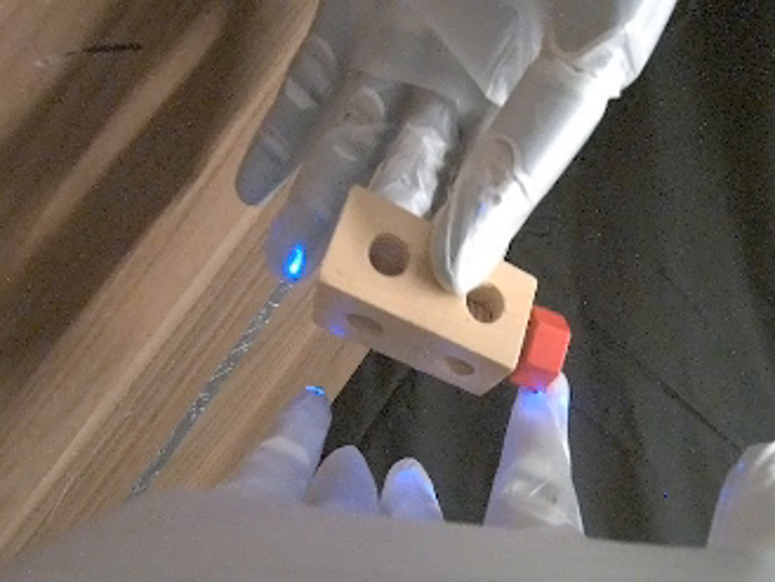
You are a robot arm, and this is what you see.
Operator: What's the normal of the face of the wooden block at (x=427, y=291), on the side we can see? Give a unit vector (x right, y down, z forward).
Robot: (0.14, -0.41, -0.90)
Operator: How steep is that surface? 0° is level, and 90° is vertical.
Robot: 82 degrees
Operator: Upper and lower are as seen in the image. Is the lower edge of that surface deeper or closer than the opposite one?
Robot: Closer
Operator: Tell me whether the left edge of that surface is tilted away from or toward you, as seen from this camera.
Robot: Toward me
